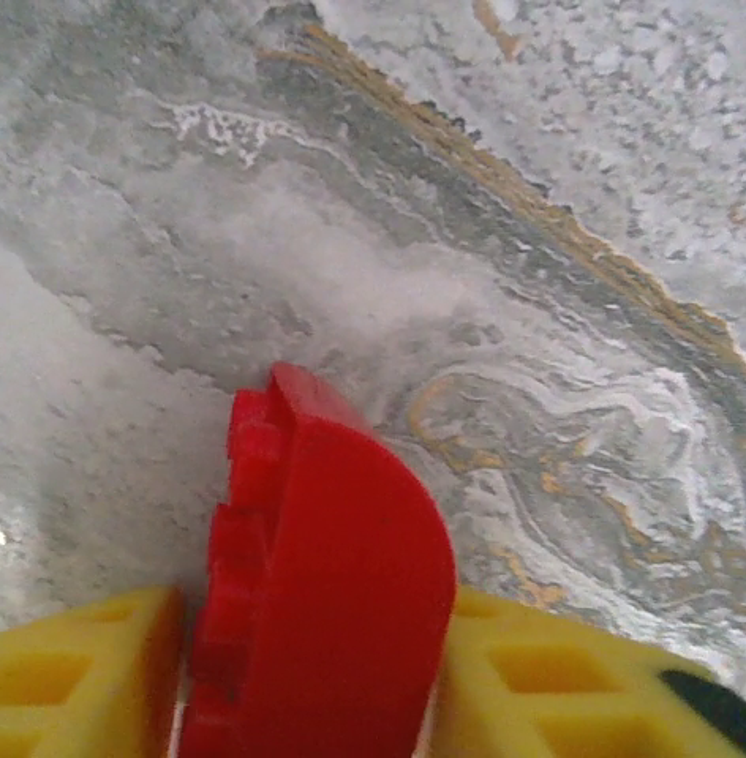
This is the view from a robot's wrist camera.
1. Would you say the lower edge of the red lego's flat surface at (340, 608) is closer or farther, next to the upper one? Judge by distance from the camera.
Farther
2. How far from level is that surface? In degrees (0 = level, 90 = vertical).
2°
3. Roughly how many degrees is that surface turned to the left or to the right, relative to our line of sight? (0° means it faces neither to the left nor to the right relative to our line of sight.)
To the right by 11°
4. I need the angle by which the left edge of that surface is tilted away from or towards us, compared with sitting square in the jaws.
Towards us by 5°
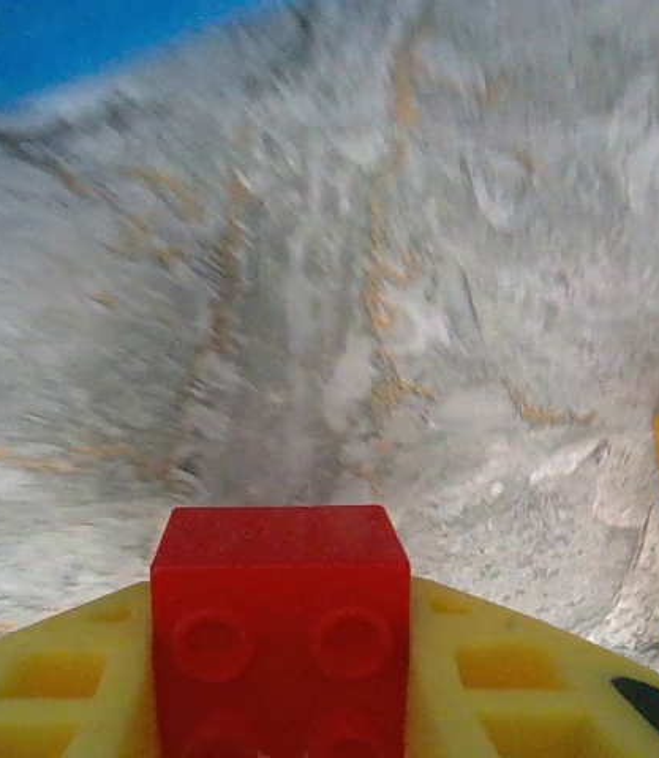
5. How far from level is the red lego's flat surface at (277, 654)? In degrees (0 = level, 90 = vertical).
6°
